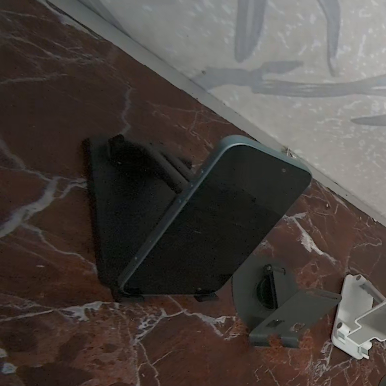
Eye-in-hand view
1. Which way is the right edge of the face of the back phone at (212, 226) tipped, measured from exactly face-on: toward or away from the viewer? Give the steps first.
Normal (right, down, forward): [0.26, 0.68, -0.69]
Result: Away from the viewer
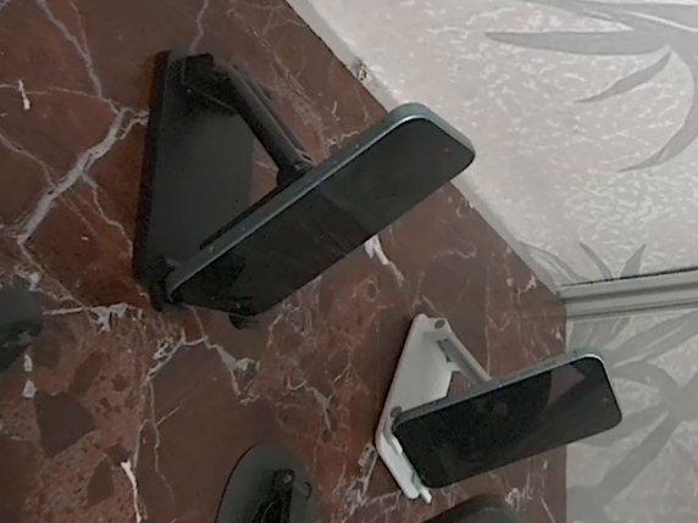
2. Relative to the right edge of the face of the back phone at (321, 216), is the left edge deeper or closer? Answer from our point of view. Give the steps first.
Normal (right, down, forward): [0.34, 0.84, -0.42]
Result: Closer
